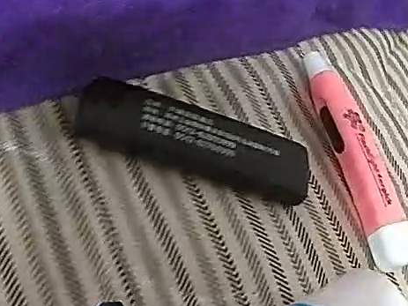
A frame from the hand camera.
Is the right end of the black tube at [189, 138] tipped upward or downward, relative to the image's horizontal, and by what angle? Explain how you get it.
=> Ends: right [311, 181]; left [64, 99]
Result: Down by 18 deg.
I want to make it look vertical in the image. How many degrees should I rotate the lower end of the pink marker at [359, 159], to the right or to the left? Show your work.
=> Ends: lower [398, 270]; upper [310, 53]
Result: Turn it left by 22 deg.
